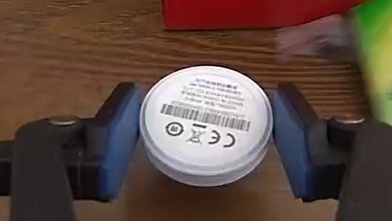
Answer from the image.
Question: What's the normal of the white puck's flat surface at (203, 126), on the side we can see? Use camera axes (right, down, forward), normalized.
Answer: (-0.02, -0.49, -0.87)

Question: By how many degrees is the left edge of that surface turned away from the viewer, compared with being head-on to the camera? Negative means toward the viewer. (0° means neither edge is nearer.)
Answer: 1

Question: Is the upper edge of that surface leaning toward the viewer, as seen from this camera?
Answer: Nope

